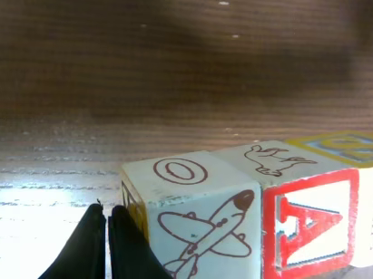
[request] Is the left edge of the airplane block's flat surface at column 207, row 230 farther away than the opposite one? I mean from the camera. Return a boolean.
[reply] False
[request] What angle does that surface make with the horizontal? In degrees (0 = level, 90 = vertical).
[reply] 2 degrees.
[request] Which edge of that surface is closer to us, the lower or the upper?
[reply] Upper.
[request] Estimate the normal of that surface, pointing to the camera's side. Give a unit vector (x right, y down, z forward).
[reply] [0.45, 0.23, -0.86]
